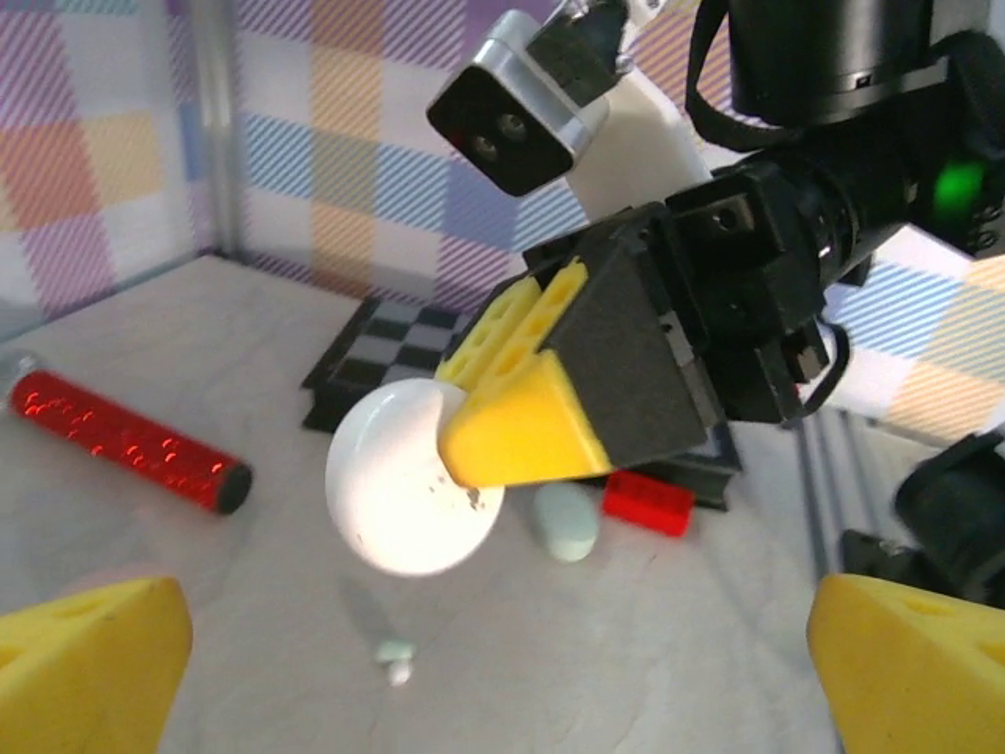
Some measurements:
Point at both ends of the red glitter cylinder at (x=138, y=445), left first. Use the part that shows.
(x=16, y=384) and (x=244, y=498)
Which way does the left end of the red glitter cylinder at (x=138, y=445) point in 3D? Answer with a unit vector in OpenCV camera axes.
x=-0.91, y=-0.36, z=0.22
